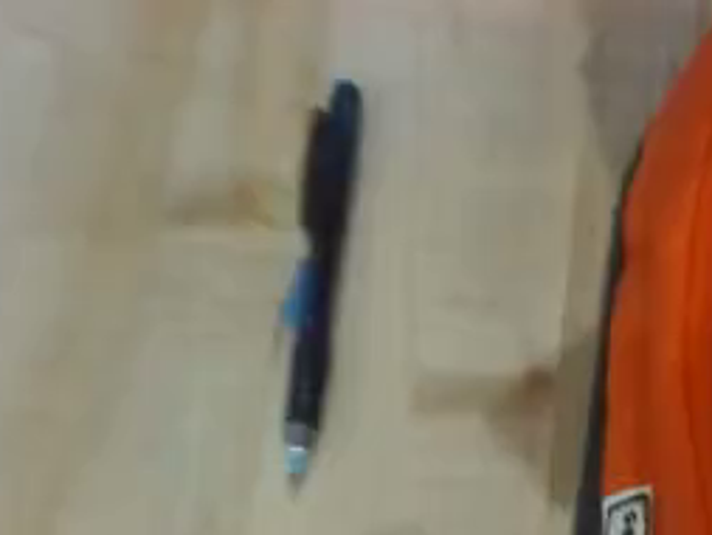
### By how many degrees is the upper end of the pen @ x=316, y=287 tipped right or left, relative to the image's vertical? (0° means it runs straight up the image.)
6° right

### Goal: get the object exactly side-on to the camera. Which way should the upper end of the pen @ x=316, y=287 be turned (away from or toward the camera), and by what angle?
turn it 31° toward the camera

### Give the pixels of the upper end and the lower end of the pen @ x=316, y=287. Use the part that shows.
x=340, y=80 and x=295, y=479

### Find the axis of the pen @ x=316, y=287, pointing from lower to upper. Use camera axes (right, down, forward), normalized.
(0.11, -0.85, 0.51)

